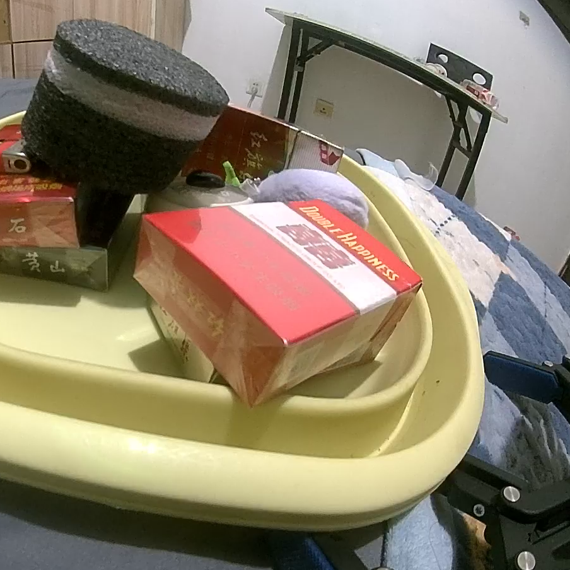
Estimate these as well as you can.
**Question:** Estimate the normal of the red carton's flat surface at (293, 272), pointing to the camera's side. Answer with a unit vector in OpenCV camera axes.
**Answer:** [0.38, -0.77, -0.52]

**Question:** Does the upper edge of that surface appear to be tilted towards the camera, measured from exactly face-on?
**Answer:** No.

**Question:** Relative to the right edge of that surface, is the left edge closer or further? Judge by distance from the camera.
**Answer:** Closer.

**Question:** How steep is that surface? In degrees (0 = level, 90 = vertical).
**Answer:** 3°.

